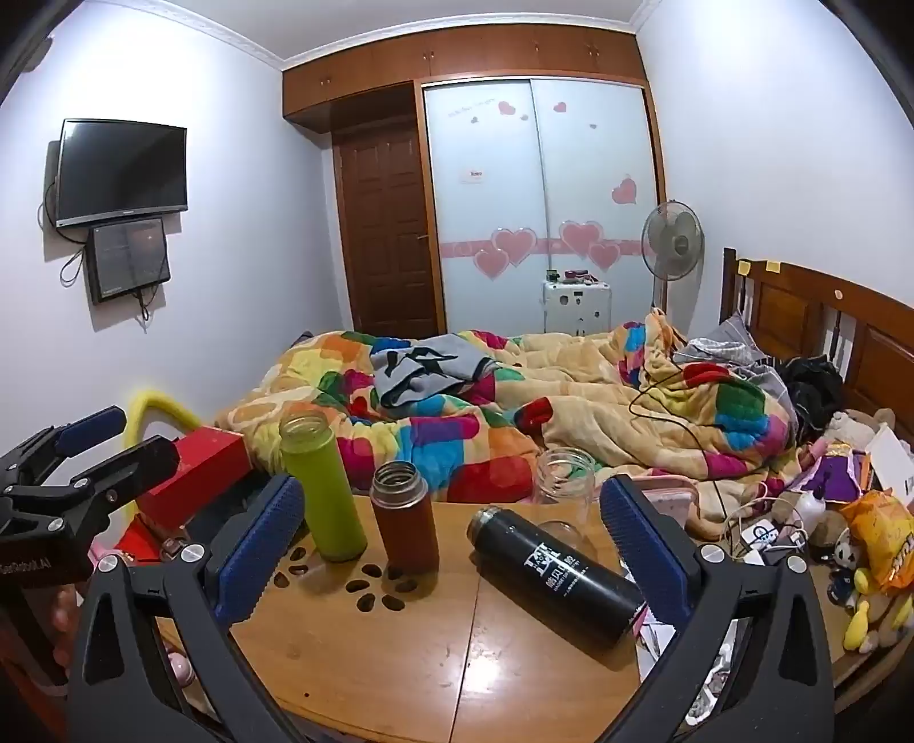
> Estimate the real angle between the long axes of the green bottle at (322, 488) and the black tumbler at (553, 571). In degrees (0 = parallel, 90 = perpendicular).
88°
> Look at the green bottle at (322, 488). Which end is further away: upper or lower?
Lower
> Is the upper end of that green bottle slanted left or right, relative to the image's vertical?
Left
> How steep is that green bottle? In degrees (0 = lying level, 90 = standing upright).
87°
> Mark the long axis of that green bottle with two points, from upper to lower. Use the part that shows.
(302, 414) and (348, 560)
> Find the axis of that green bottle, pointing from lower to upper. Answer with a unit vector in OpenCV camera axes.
(-0.08, -0.95, -0.28)
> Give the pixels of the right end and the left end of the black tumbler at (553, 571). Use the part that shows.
(636, 620) and (472, 517)
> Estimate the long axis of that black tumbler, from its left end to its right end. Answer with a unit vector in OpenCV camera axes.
(0.63, 0.20, -0.75)
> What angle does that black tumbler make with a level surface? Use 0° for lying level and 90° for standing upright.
1°
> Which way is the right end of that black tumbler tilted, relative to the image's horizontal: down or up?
Down
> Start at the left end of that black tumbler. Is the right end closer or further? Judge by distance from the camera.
Closer
